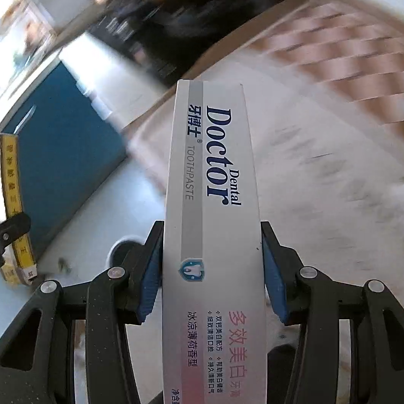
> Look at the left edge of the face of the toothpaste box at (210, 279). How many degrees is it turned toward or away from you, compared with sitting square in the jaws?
11° toward
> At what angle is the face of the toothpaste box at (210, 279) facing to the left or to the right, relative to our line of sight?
11° right
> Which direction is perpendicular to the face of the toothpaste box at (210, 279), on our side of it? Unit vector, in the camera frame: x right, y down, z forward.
[0.15, -0.40, -0.90]
